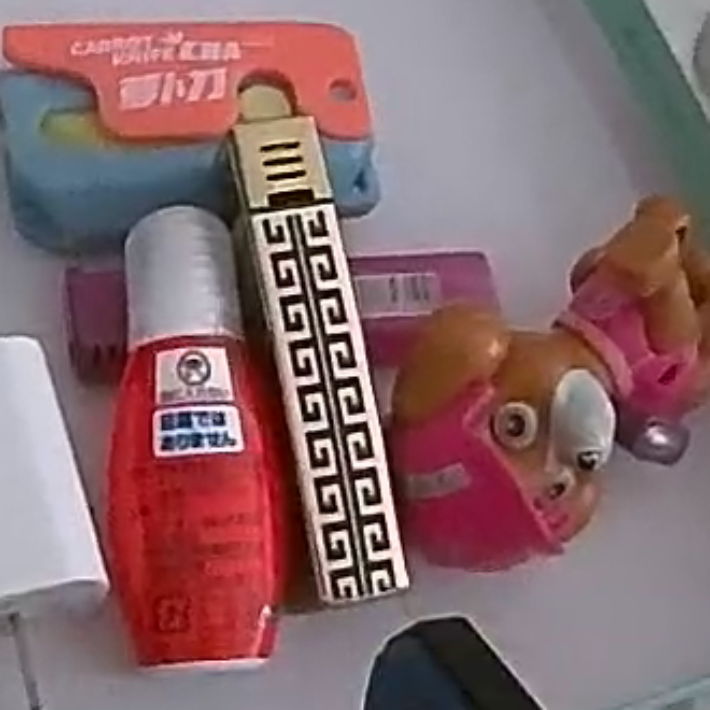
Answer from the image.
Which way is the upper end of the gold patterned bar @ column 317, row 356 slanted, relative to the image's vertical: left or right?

Left

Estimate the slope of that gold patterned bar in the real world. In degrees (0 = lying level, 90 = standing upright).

14 deg

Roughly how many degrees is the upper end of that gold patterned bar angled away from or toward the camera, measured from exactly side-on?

Away by 9 deg

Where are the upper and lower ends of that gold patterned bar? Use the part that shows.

column 255, row 109 and column 366, row 605

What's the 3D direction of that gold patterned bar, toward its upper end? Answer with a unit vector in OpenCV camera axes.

(-0.23, -0.96, 0.15)

